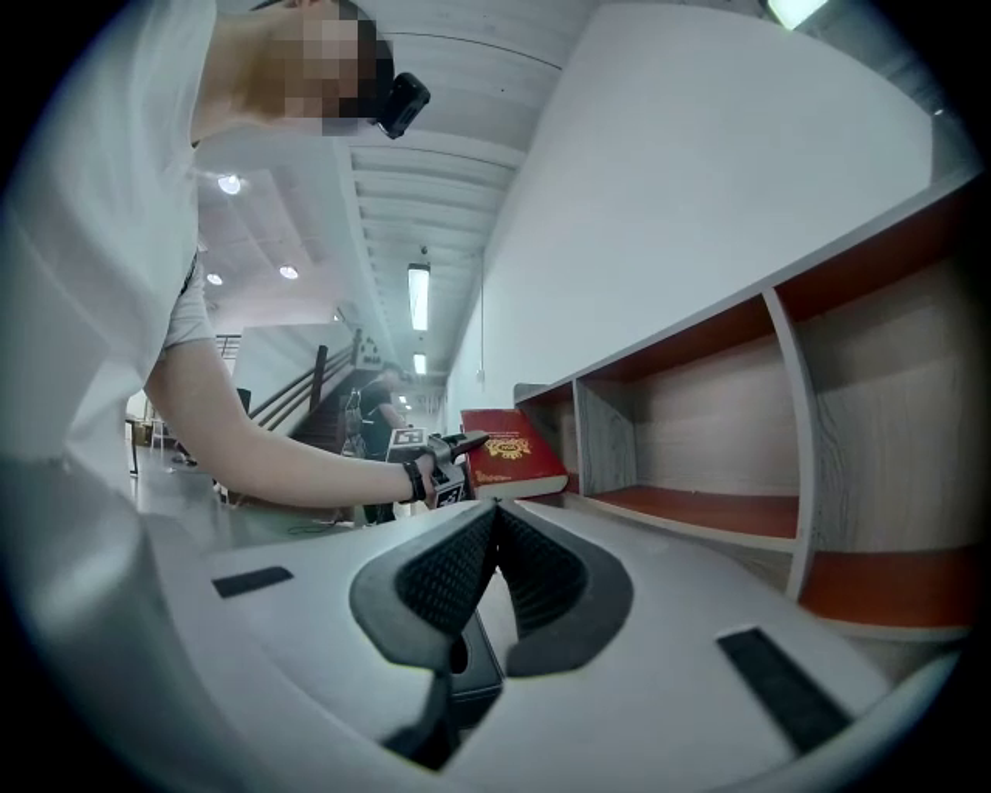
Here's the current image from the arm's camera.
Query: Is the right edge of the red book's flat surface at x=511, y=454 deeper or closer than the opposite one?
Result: deeper
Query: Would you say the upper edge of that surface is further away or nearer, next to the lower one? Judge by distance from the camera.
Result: further away
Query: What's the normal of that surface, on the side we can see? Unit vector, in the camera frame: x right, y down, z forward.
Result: (0.11, -0.91, -0.40)
